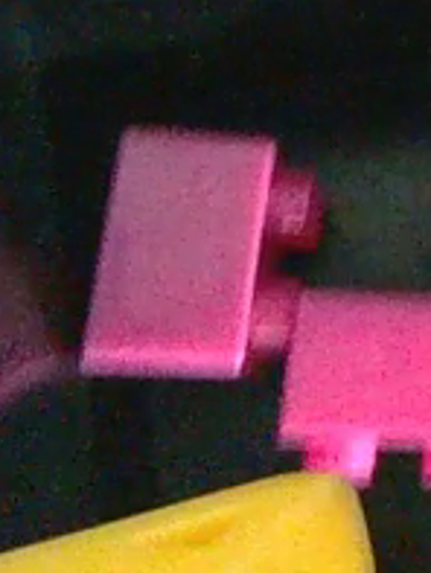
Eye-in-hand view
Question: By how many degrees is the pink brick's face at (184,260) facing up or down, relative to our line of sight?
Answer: up by 6 degrees

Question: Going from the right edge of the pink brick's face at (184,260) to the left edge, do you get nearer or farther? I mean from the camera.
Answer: farther

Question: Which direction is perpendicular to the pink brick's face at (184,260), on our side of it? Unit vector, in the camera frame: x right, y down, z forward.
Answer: [-0.13, -0.08, -0.99]

